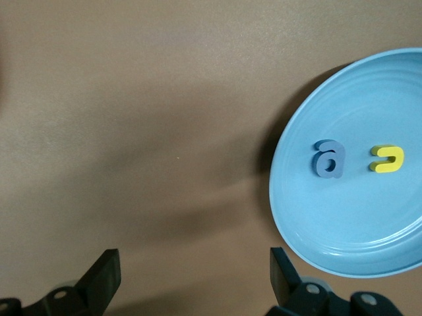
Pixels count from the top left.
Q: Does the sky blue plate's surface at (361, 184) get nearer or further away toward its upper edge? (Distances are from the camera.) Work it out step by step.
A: Normal (right, down, forward): [0.04, 0.28, -0.96]
Result: Nearer
